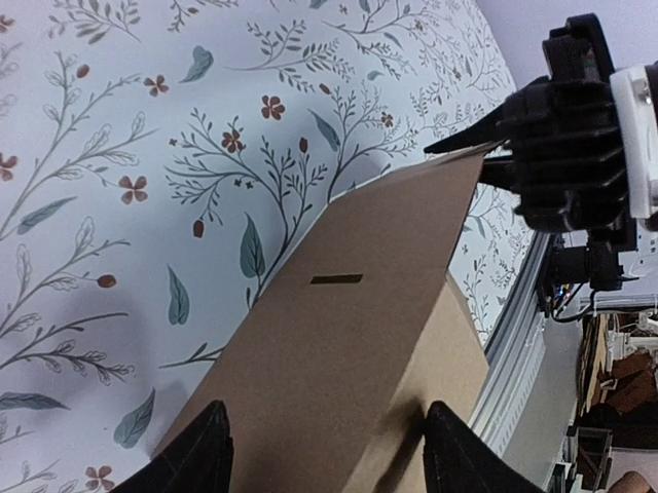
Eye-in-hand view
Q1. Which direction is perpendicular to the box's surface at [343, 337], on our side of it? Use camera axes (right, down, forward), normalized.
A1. (-0.58, -0.68, -0.44)

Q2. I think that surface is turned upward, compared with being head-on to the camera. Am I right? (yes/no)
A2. Yes.

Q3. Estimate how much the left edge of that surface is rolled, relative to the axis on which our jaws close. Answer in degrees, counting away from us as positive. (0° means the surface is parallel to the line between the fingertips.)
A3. 36

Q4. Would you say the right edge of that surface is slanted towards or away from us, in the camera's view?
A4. Towards.

